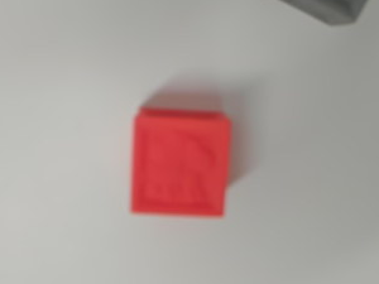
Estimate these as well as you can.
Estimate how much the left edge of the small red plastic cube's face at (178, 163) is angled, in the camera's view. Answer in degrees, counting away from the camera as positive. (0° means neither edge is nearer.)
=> -2
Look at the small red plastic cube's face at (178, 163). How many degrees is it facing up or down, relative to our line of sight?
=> Down by 6°
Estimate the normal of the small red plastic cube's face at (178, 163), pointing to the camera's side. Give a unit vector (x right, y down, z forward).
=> x=0.05, y=0.07, z=-1.00
